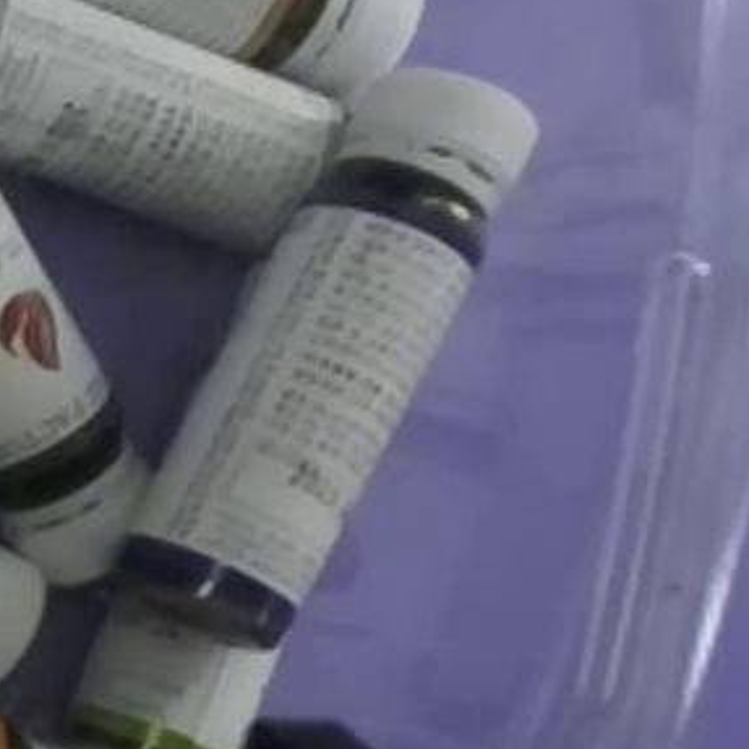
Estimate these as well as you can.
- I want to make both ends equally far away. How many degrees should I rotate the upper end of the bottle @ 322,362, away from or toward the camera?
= Turn it toward the camera by 19 deg.
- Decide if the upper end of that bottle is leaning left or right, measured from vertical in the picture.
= Right.
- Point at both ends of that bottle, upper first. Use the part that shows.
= 468,77 and 188,624
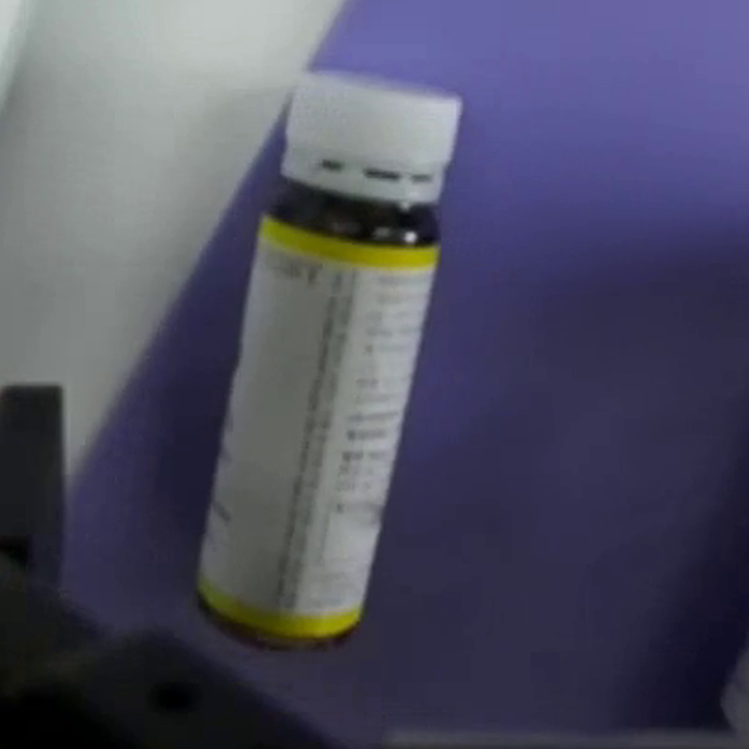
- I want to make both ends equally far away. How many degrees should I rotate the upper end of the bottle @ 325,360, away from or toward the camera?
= Turn it away from the camera by 17 deg.
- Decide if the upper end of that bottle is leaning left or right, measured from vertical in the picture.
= Right.
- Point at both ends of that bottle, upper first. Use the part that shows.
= 383,81 and 267,644
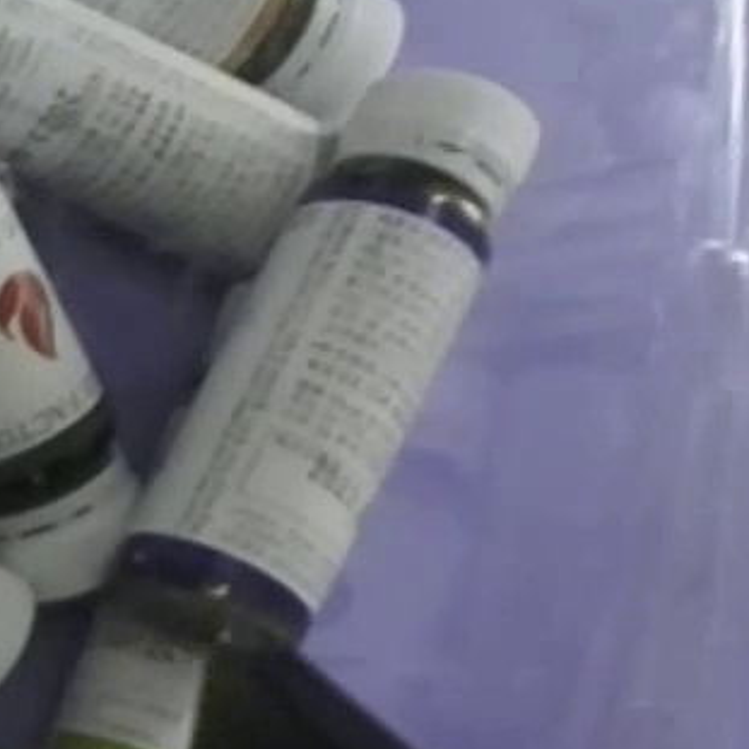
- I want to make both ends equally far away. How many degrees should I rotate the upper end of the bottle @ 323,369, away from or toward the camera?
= Turn it toward the camera by 26 deg.
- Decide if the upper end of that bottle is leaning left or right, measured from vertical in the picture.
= Right.
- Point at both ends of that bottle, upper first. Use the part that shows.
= 475,77 and 184,638
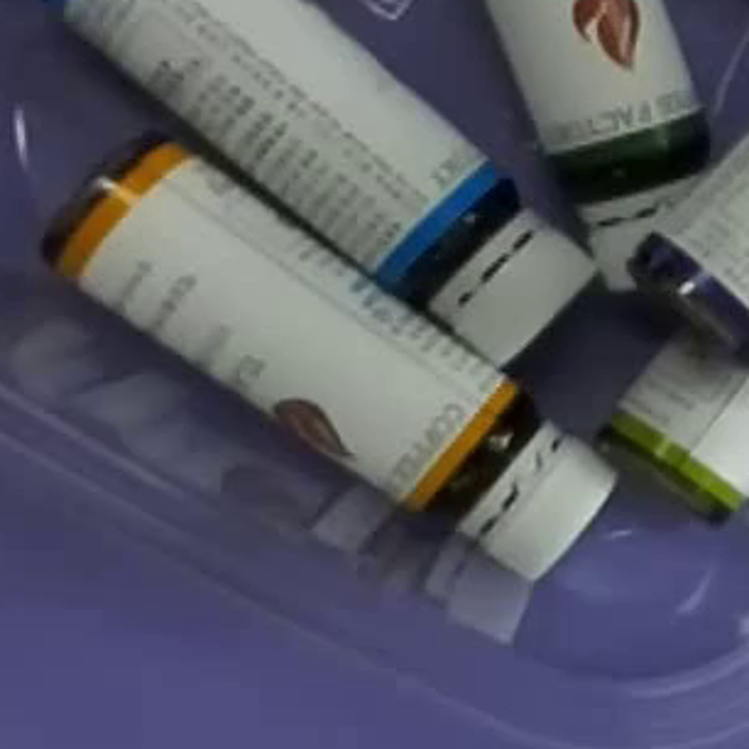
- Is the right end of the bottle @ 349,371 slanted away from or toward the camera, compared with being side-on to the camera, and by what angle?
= Toward the camera by 2 deg.
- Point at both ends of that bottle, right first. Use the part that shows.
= 585,530 and 82,190
